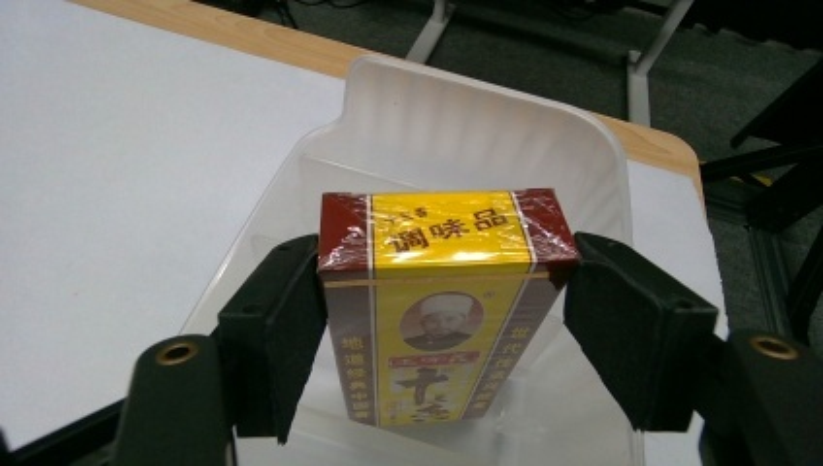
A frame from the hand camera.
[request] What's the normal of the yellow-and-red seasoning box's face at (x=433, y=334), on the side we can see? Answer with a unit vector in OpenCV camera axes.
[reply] [0.08, 0.74, -0.66]
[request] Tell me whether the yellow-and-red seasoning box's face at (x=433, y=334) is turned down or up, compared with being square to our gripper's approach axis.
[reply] Down.
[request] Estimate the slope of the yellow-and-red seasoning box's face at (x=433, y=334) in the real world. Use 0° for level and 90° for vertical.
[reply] 81°.
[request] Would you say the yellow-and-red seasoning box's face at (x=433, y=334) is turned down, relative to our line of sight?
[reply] Yes.
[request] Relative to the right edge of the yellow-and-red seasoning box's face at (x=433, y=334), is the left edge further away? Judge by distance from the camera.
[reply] No.
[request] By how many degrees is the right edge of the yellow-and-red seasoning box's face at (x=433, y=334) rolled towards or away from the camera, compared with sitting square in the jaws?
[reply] Away from the camera by 4°.
